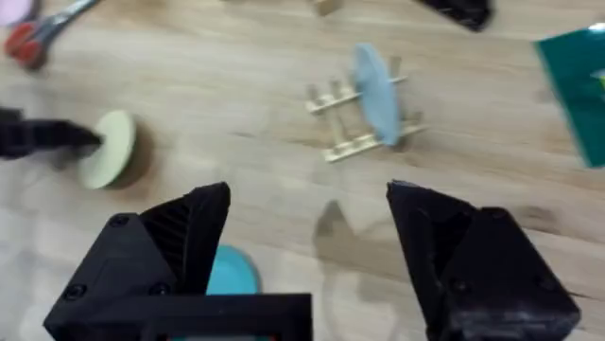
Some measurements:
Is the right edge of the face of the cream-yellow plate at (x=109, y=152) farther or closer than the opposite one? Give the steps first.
Normal (right, down, forward): (-0.38, -0.19, -0.90)
Result: Closer
